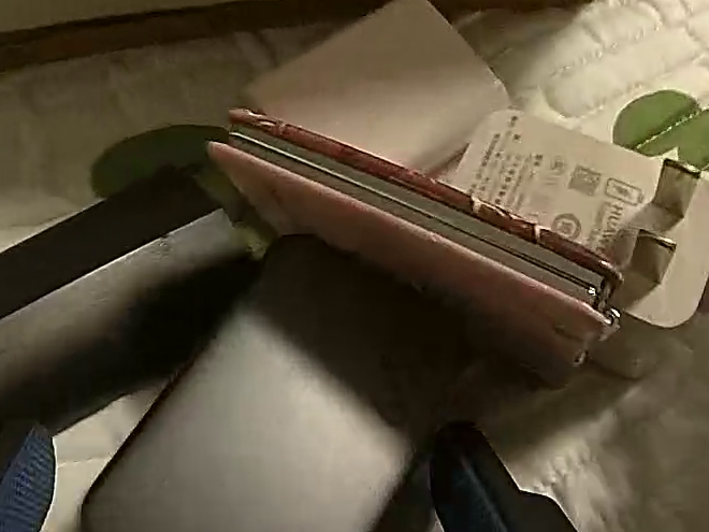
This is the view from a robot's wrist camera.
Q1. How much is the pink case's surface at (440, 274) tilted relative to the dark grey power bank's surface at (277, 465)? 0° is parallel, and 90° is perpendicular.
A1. 78°

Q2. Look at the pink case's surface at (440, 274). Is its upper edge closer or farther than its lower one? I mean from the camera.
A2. closer

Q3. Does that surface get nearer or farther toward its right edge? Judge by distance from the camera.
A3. nearer

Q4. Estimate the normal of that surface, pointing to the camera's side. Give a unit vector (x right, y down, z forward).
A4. [-0.46, 0.85, -0.25]

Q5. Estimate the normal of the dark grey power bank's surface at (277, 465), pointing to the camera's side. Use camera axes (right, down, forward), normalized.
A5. [0.20, -0.39, -0.90]

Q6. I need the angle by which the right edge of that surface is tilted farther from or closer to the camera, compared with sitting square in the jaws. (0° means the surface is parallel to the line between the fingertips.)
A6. farther by 2°

